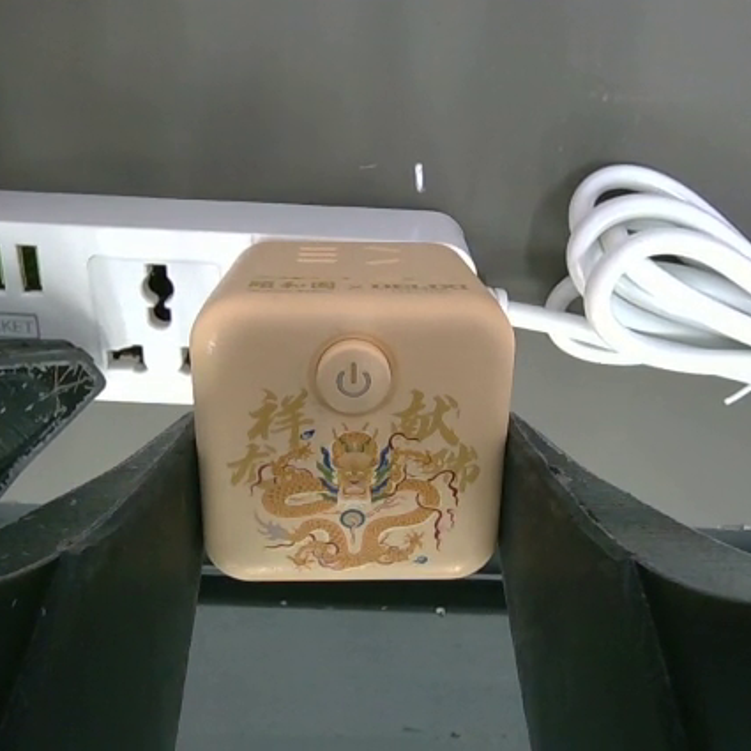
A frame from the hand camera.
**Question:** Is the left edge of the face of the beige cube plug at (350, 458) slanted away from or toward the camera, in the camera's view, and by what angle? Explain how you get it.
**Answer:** Normal (right, down, forward): [0.03, 0.31, -0.95]
Result: 0 degrees

